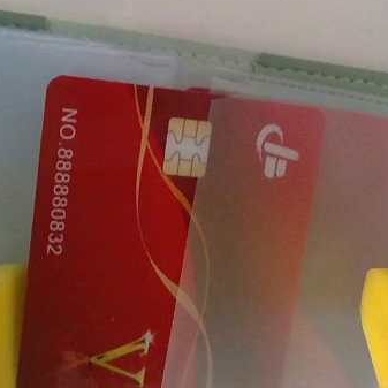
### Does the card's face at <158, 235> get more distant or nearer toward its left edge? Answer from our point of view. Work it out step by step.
Normal (right, down, forward): (0.23, 0.26, -0.94)
Result: Nearer.

